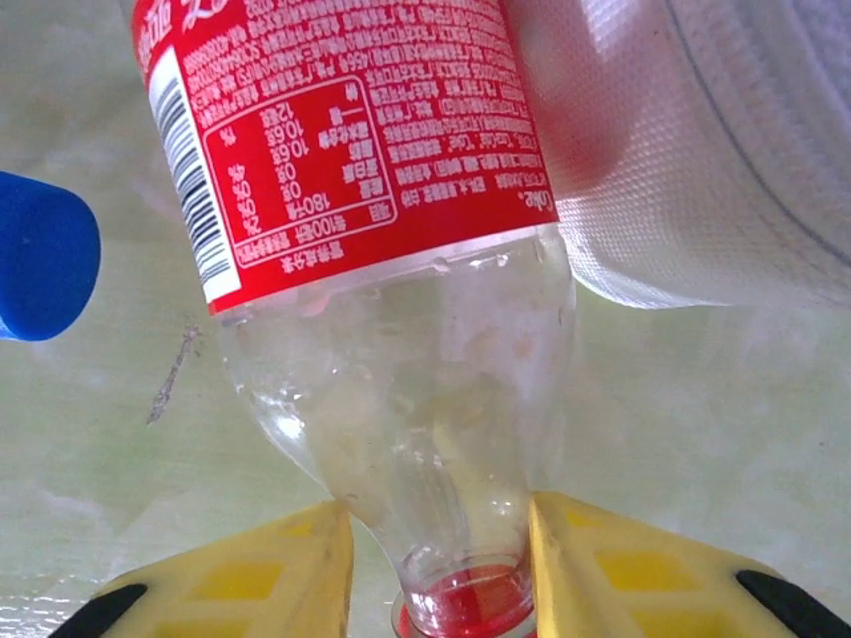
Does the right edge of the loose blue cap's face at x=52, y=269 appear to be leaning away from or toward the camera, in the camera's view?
away
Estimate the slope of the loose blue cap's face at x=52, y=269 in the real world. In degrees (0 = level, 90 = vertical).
80°
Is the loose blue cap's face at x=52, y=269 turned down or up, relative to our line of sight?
down
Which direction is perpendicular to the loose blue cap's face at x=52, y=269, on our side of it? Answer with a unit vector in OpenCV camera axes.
[0.97, 0.25, -0.09]
